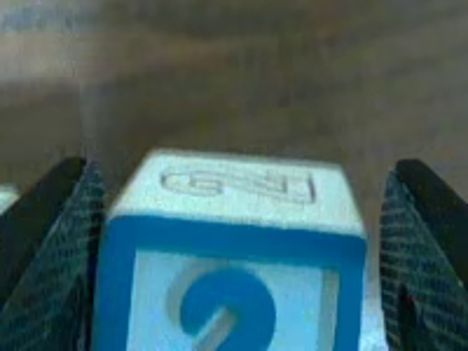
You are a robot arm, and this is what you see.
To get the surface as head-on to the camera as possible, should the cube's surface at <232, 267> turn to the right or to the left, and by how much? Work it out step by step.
Normal (right, down, forward): [-0.04, 0.35, -0.94]
Result: Turn it 3° right.
